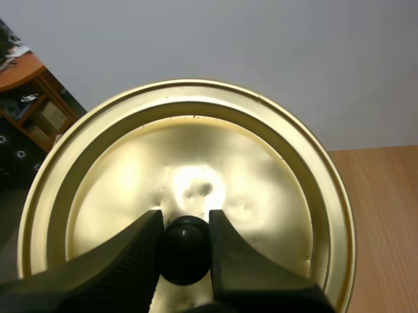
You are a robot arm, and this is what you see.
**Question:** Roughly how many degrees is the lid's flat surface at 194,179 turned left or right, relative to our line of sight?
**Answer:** left by 5 degrees

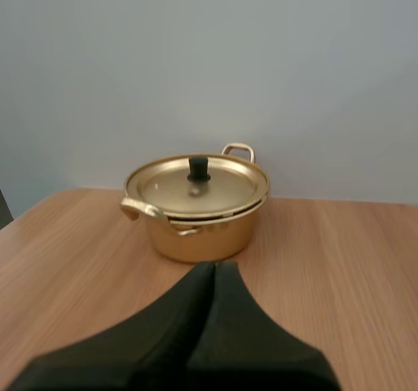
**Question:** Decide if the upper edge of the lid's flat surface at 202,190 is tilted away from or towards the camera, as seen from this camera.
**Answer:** away from the camera

